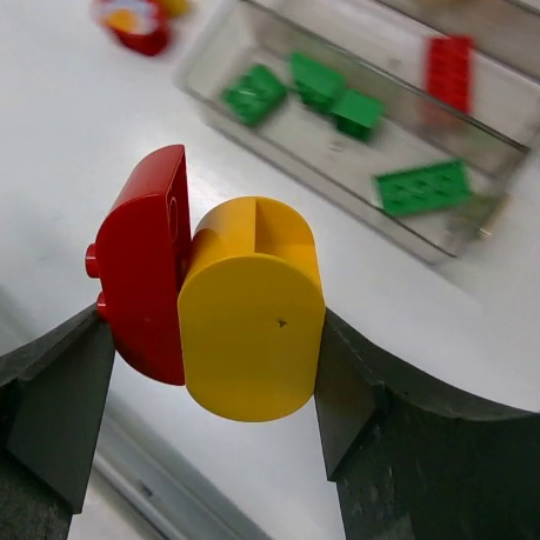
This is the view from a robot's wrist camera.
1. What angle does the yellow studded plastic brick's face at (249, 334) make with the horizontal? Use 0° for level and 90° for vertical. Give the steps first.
Normal (right, down, forward): [0.06, 0.49, -0.87]
Up: [-0.13, -0.08, -0.99]
Result: 36 degrees
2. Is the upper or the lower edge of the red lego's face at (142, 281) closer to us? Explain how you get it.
Normal (right, down, forward): [-0.02, 0.54, -0.84]
Result: The upper edge
